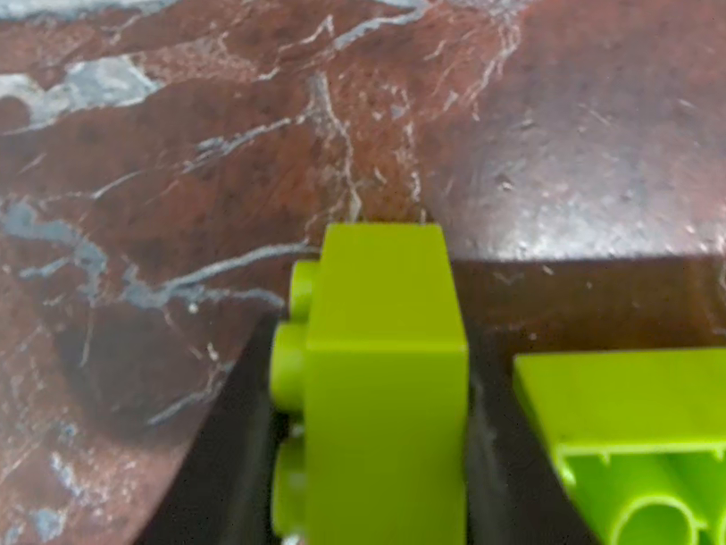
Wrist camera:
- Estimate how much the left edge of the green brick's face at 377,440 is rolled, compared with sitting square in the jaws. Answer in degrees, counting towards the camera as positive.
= 0
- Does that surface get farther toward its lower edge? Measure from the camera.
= yes
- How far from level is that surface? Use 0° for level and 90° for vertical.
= 2 degrees
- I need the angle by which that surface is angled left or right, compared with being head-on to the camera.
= right by 2 degrees
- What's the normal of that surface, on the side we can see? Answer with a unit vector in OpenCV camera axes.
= x=0.00, y=0.46, z=-0.89
